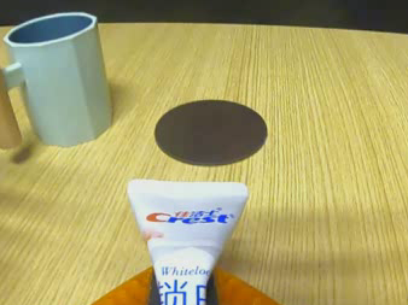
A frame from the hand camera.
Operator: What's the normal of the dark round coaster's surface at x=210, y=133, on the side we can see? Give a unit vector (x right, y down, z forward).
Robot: x=-0.04, y=-0.72, z=-0.69
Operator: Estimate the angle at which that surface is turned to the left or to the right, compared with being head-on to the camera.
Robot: Left by 3°.
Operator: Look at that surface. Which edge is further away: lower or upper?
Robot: Upper.
